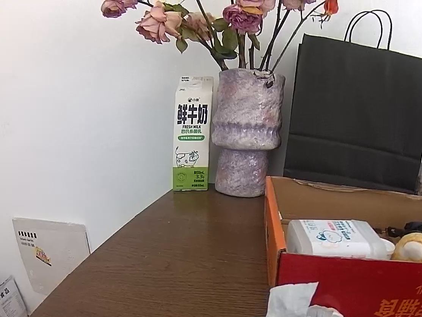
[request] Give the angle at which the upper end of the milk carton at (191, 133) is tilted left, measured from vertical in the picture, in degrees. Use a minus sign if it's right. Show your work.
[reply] Ends: upper (196, 76); lower (190, 190)
Result: -3
